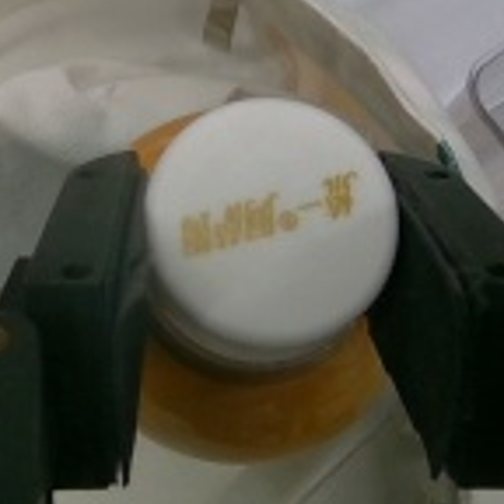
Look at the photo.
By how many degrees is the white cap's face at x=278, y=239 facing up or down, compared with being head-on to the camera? up by 9 degrees
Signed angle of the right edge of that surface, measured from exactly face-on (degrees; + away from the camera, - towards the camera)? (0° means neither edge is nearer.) 7
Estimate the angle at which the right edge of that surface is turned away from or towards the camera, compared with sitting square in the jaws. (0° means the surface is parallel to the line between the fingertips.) 0 degrees
